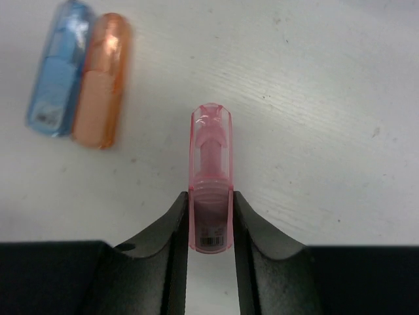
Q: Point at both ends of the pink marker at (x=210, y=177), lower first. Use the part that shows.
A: (x=207, y=253) and (x=212, y=103)
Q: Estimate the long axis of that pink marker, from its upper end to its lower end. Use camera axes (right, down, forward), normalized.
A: (-0.03, 1.00, 0.04)
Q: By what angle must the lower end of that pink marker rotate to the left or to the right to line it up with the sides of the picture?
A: Turn it right by 2 degrees.
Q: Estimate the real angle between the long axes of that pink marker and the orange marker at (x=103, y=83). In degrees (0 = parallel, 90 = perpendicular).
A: 9 degrees.
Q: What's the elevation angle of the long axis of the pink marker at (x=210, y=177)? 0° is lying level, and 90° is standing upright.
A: 8 degrees.
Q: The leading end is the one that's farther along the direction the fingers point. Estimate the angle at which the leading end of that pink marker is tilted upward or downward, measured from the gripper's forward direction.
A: Up by 43 degrees.
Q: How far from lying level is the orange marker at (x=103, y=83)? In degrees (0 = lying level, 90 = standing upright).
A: 5 degrees.
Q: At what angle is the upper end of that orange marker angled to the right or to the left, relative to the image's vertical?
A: Right by 8 degrees.
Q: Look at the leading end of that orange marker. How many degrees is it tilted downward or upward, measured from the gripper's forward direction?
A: Up by 46 degrees.
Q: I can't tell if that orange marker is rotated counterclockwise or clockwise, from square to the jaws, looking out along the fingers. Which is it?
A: CW.
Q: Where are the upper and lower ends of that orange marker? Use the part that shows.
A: (x=113, y=12) and (x=94, y=147)
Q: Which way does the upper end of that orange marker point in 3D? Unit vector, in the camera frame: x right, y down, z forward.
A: (0.18, -0.98, -0.10)
